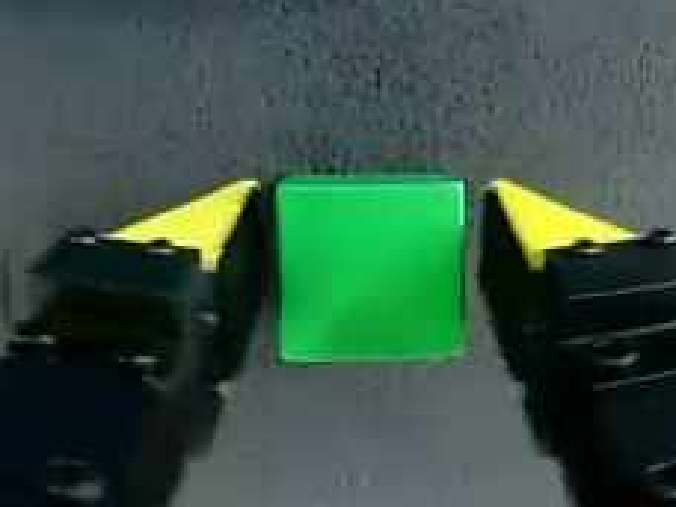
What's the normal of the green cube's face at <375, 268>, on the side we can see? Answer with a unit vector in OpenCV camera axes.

x=-0.01, y=0.18, z=-0.98

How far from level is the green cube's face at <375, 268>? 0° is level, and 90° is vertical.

1°

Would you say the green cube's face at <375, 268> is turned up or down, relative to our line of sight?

down

